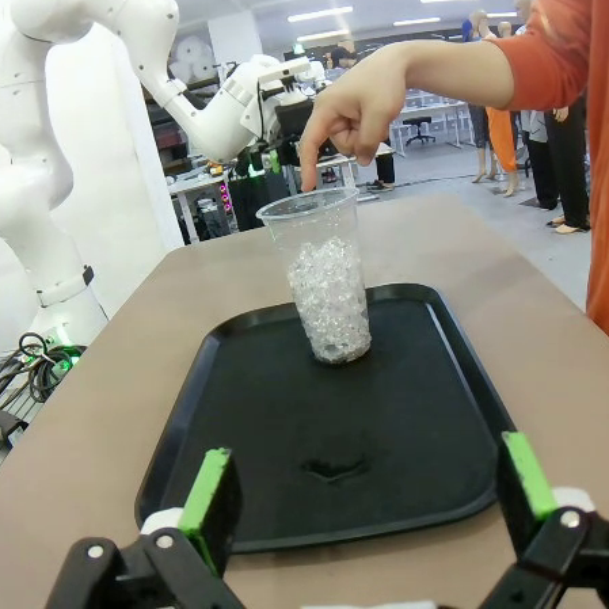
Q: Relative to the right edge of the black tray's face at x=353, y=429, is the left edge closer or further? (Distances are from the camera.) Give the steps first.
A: Normal (right, down, forward): x=-0.24, y=-0.89, z=-0.39
Result: further
